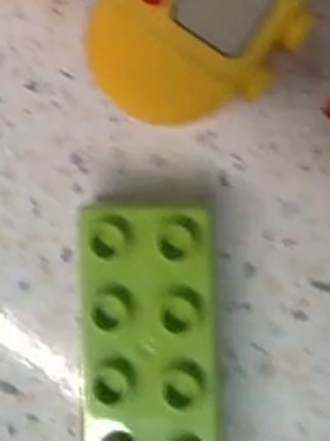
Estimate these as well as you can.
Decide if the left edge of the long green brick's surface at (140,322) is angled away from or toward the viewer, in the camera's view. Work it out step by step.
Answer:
Normal (right, down, forward): (-0.11, 0.11, -0.99)
Result: away from the viewer
